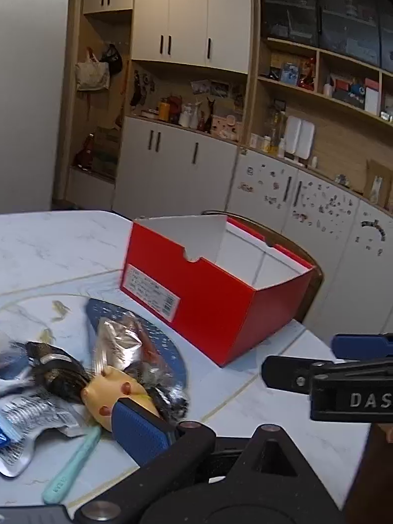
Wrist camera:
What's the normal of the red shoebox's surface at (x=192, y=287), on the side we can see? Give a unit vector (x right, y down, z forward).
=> [-0.55, 0.12, -0.83]
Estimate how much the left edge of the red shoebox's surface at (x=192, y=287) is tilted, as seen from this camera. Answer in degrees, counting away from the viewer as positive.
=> 35
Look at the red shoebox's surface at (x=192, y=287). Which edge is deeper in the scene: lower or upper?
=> Lower.
